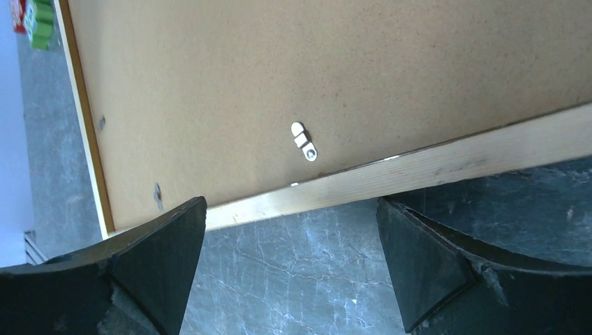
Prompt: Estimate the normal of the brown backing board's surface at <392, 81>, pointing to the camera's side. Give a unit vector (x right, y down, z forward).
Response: [-0.55, 0.14, -0.82]

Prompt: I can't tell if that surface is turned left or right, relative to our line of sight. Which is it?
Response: Left.

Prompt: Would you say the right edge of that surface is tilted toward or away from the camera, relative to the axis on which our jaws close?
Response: Toward.

